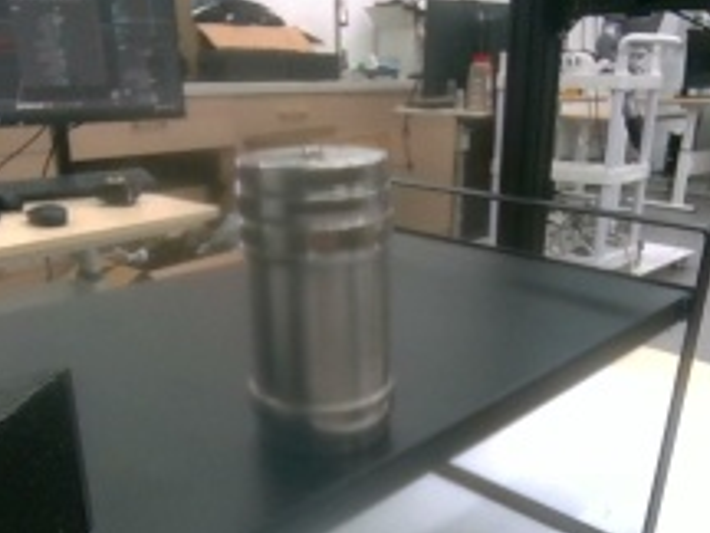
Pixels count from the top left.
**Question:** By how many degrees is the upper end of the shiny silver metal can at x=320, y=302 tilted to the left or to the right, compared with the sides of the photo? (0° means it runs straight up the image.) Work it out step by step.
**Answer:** Ends: upper x=312, y=146; lower x=327, y=453
Result: 3 deg left

